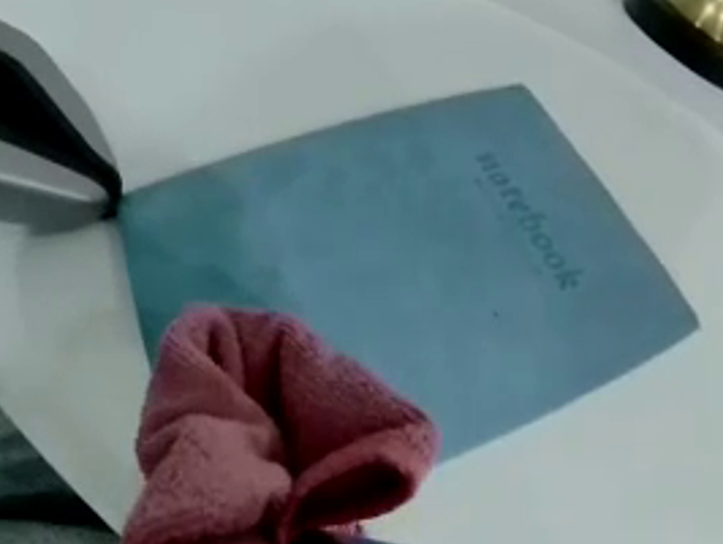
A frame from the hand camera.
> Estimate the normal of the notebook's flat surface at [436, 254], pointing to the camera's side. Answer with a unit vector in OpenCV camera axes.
[0.11, -0.48, -0.87]
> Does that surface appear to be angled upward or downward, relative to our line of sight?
Up.
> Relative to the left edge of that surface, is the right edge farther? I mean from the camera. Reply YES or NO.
YES
